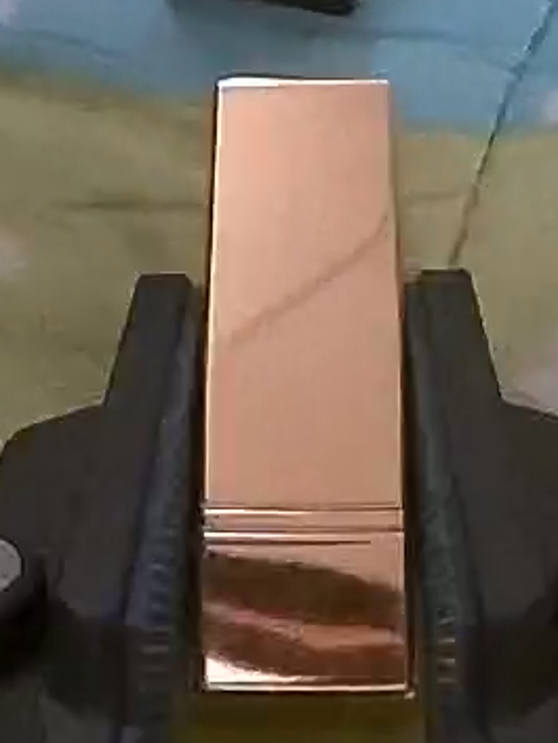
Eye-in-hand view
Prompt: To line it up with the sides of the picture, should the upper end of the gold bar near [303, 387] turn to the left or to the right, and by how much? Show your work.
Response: Ends: upper [302, 78]; lower [305, 693]
Result: 0 degrees

